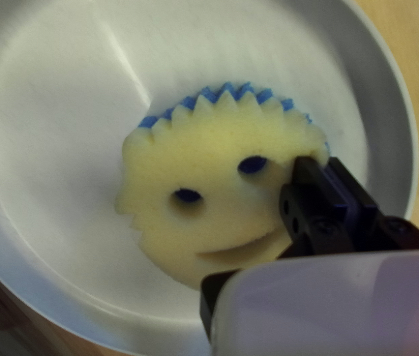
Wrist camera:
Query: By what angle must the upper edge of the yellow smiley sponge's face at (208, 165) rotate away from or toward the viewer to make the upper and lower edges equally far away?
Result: turn it away from the viewer by 24°
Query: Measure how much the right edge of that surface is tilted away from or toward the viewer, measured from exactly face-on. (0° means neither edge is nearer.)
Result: toward by 2°
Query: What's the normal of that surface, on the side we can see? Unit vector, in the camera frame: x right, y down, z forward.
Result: (-0.03, 0.44, -0.90)
